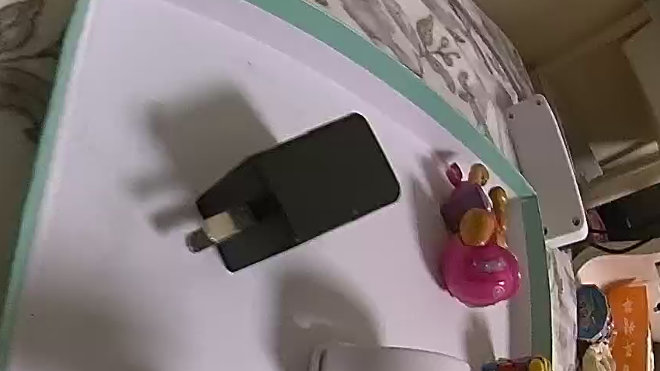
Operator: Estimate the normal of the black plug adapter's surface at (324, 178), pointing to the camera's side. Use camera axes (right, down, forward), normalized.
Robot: [0.60, -0.37, -0.70]
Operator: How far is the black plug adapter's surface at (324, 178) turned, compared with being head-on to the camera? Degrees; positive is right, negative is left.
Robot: 40
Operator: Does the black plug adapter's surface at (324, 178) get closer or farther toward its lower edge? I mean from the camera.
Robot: closer
